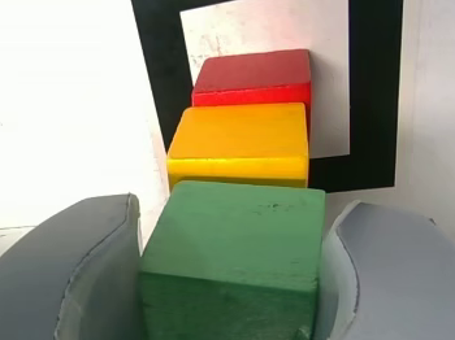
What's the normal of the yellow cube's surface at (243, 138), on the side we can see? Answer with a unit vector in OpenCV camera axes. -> (-0.05, -0.86, -0.51)
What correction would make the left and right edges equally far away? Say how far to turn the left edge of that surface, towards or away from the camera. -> Turn it 5 degrees towards the camera.
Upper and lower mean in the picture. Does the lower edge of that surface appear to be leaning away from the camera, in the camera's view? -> No.
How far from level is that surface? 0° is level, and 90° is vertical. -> 87 degrees.
